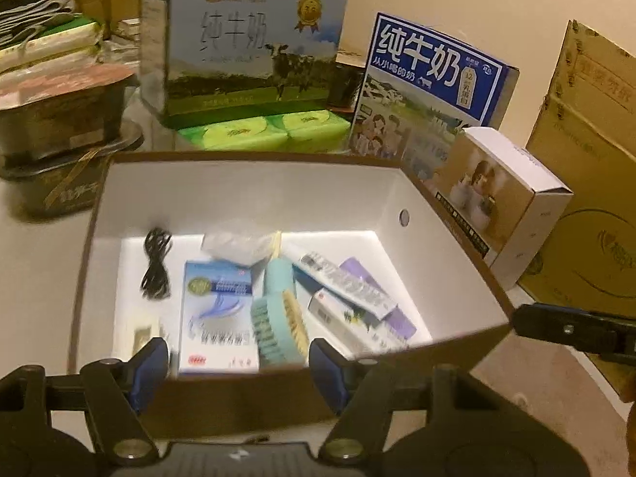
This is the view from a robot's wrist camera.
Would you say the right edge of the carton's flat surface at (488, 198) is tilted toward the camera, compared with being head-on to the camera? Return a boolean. true
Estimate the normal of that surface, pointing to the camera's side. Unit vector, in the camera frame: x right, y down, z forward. [-0.88, 0.12, -0.46]
